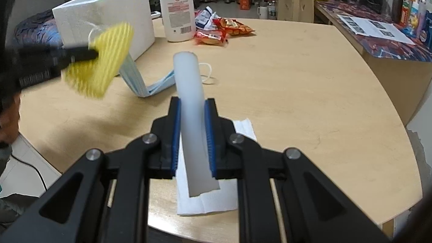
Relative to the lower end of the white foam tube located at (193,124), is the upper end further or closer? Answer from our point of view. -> Further
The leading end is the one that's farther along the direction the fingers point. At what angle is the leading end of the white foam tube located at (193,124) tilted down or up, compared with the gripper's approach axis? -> Up by 35°
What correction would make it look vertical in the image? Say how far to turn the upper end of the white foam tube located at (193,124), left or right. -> Turn it right by 6°
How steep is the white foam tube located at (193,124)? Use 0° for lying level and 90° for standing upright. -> 21°
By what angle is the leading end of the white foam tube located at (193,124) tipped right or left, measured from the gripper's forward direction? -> Left by 6°
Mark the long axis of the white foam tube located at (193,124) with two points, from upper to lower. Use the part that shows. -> (186,51) and (200,196)
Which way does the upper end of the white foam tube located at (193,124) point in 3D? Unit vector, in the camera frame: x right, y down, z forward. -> [-0.15, -0.93, 0.32]
